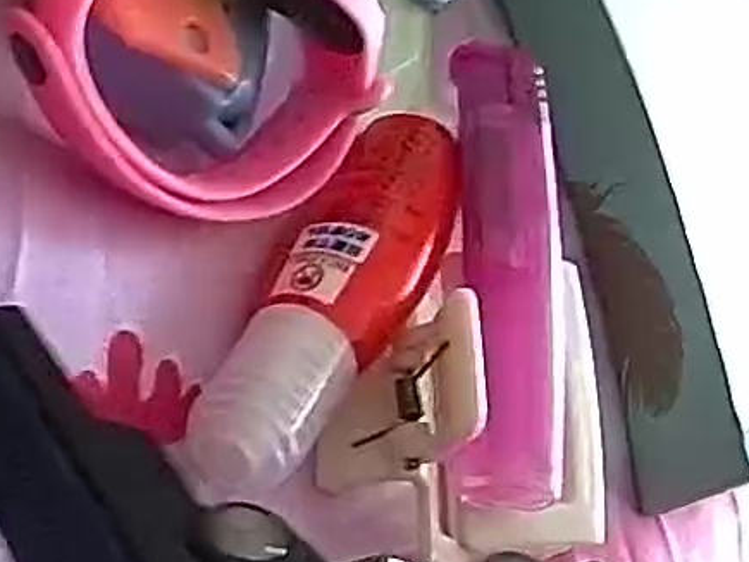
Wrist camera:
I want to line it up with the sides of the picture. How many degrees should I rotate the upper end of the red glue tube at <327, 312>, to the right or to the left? Turn it 31 degrees to the left.
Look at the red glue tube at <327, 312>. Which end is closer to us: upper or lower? The lower end.
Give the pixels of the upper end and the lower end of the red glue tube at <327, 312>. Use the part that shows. <431, 119> and <205, 495>
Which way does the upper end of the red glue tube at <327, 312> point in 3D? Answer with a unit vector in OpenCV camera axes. x=0.40, y=-0.69, z=0.61
